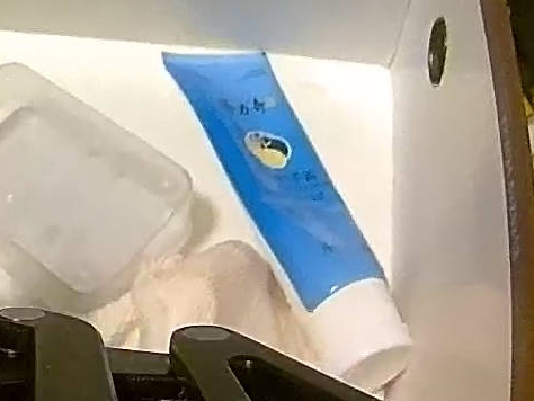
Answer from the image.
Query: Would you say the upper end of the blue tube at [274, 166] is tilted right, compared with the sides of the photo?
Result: No
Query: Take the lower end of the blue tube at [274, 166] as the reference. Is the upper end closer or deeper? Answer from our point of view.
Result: Deeper
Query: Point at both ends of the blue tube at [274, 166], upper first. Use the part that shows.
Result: [195, 31] and [346, 304]
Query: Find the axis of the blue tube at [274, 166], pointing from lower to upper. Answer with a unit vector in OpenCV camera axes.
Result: x=-0.37, y=-0.68, z=0.63
